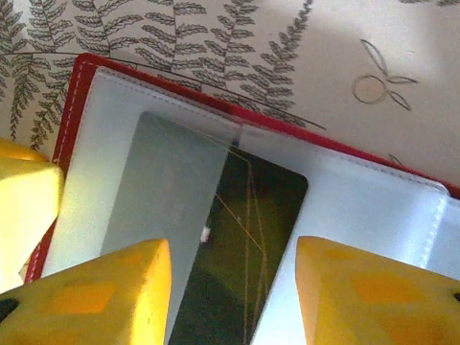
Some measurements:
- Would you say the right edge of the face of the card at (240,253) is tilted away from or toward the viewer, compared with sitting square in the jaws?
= toward
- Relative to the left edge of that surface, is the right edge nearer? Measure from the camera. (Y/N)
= Y
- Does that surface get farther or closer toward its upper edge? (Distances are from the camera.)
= closer
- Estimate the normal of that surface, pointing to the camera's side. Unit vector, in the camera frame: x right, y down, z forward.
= [-0.38, 0.17, -0.91]
